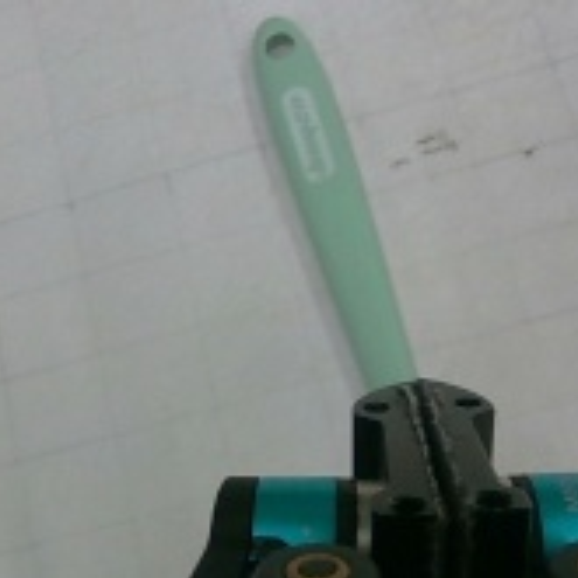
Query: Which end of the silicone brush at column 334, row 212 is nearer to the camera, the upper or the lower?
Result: Lower
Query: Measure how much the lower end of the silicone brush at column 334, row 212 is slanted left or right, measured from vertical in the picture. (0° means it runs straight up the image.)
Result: 18 deg right
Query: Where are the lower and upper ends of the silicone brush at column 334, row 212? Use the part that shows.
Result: column 391, row 384 and column 271, row 19
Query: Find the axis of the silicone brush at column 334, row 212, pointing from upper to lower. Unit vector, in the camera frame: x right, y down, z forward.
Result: x=0.27, y=0.89, z=-0.37
